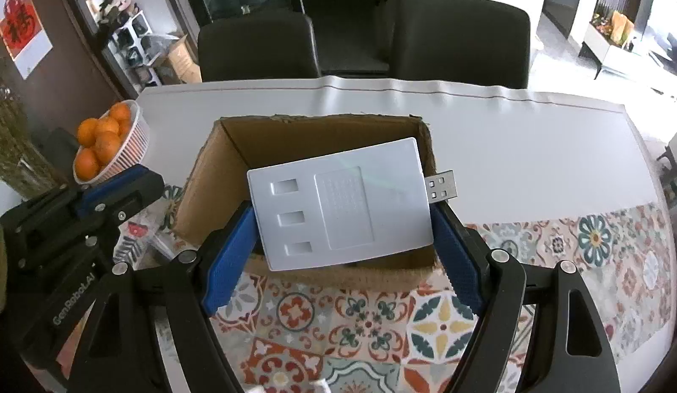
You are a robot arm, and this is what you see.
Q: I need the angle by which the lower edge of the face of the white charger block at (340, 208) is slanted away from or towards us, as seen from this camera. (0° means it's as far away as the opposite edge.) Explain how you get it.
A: Normal (right, down, forward): x=-0.08, y=0.13, z=-0.99
Result: Away from us by 10 degrees
